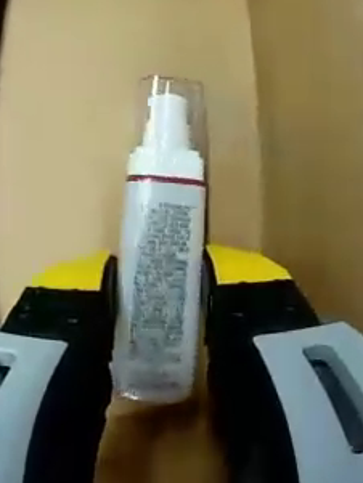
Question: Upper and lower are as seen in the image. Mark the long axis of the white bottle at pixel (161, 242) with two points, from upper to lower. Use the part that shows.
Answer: (169, 78) and (152, 402)

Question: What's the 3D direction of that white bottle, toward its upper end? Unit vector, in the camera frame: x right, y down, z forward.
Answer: [0.03, -0.99, 0.17]

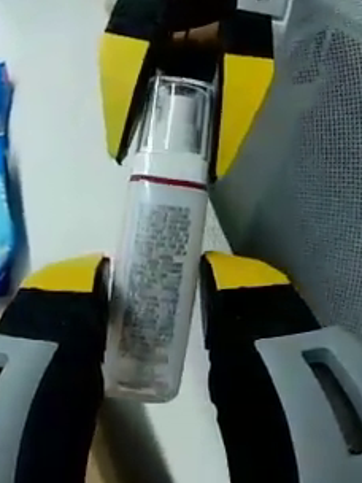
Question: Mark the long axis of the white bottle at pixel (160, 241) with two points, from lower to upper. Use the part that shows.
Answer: (137, 400) and (180, 78)

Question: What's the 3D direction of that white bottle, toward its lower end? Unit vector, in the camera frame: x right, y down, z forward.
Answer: [-0.12, 0.99, 0.06]

